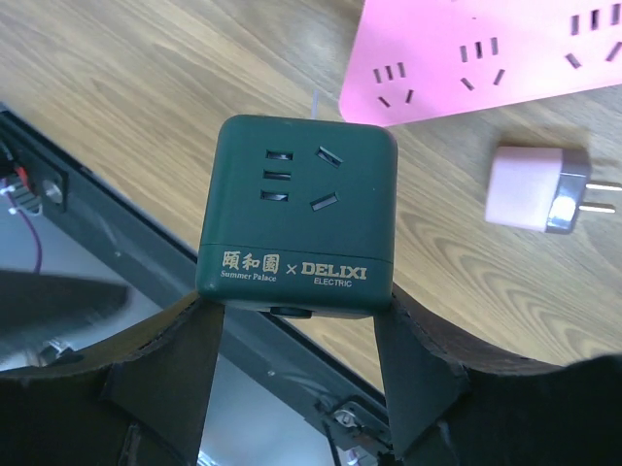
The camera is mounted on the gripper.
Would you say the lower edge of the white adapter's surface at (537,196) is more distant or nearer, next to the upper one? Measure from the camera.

More distant

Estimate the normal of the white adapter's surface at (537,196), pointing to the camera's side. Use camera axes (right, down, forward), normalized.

[-0.47, 0.51, -0.72]

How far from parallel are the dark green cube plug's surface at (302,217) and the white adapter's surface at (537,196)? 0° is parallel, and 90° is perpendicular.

55 degrees

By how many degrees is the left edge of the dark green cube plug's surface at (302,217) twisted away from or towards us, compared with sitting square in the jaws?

2 degrees towards us

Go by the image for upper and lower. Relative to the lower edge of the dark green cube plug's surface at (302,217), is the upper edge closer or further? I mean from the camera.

Further

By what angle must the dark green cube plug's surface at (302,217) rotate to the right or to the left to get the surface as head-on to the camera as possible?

0 degrees

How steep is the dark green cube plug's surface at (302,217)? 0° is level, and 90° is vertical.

54 degrees

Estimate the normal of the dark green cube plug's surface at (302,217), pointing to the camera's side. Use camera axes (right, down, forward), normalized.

[0.02, -0.23, -0.97]

